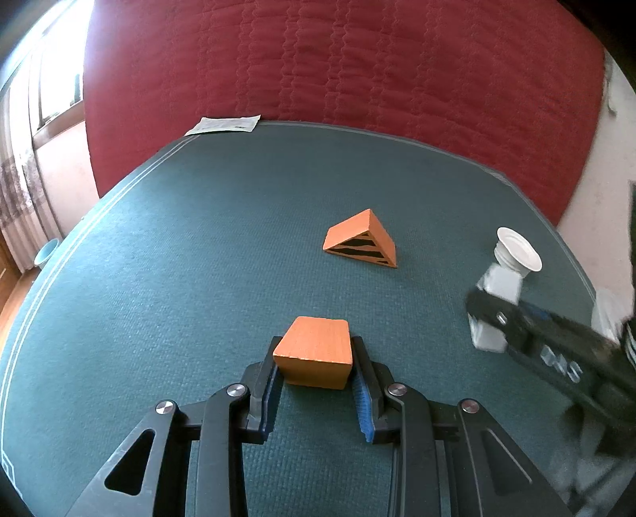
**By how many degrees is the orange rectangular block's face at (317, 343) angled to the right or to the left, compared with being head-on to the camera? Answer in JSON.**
{"direction": "right", "degrees": 8}

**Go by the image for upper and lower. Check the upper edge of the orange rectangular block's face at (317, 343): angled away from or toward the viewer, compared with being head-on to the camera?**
Away.

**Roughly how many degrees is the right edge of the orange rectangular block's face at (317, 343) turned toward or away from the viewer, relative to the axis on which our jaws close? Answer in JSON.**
{"direction": "away", "degrees": 4}

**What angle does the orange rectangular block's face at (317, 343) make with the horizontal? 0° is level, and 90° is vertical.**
31 degrees.

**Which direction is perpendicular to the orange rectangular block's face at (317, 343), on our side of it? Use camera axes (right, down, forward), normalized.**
(0.08, -0.97, -0.22)

